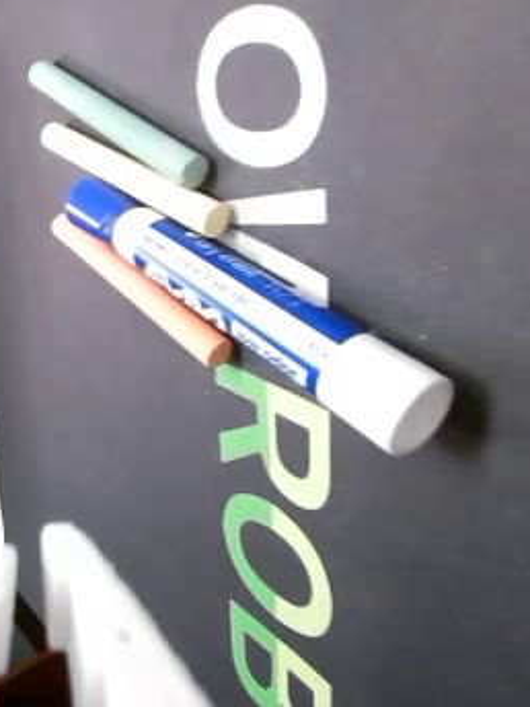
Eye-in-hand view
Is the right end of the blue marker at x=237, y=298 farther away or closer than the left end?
closer
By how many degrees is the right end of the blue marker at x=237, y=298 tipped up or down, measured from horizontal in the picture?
down by 34°
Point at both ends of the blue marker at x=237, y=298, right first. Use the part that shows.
x=435, y=429 and x=73, y=189
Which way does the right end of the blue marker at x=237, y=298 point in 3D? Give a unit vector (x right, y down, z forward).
x=0.69, y=0.51, z=-0.52
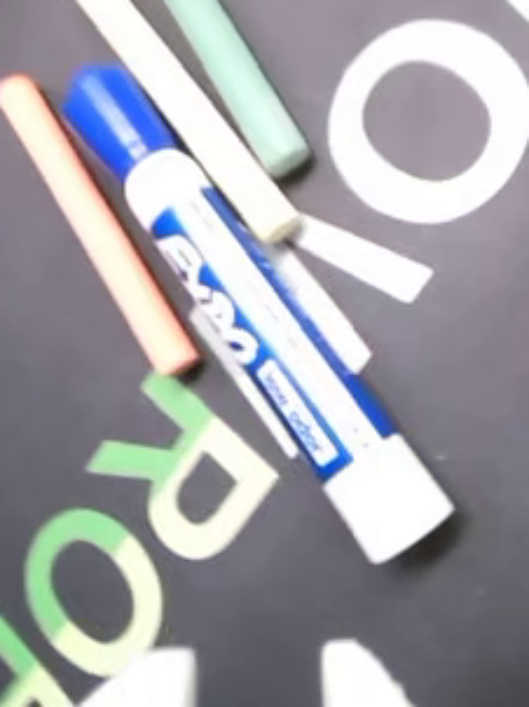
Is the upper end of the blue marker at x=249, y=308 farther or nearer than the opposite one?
farther
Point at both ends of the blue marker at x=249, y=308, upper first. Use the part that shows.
x=79, y=73 and x=418, y=541
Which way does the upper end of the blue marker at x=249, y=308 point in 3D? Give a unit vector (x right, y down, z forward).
x=-0.57, y=-0.79, z=0.22
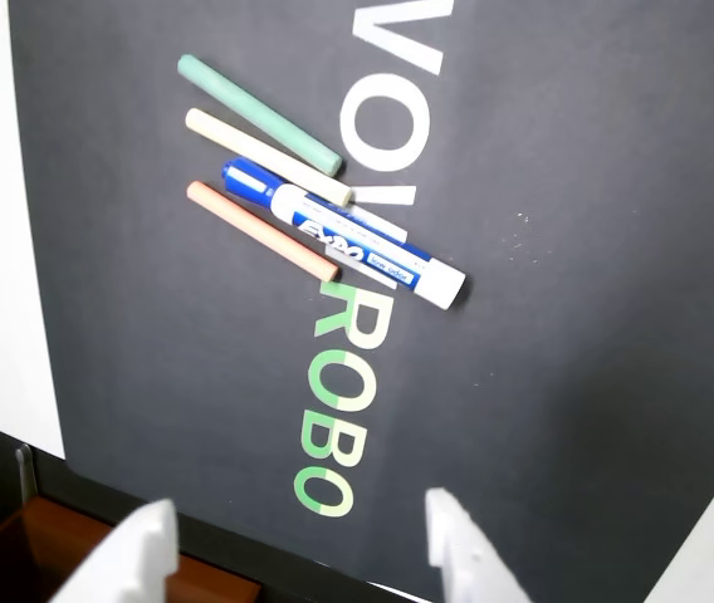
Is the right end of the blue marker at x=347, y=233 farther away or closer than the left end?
closer
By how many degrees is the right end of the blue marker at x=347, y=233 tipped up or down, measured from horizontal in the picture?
down by 29°
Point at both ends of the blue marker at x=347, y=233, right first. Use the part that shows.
x=457, y=293 and x=224, y=166
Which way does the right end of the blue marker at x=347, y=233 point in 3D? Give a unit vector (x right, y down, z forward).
x=0.87, y=0.48, z=-0.15
